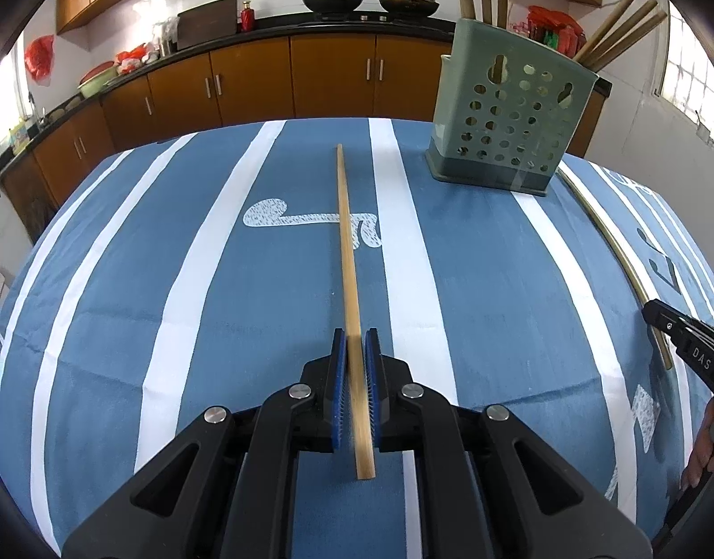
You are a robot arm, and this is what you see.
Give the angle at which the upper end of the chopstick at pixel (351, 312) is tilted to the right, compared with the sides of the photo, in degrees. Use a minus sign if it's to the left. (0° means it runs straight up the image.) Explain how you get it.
Ends: upper (339, 144); lower (366, 479)
Result: -5

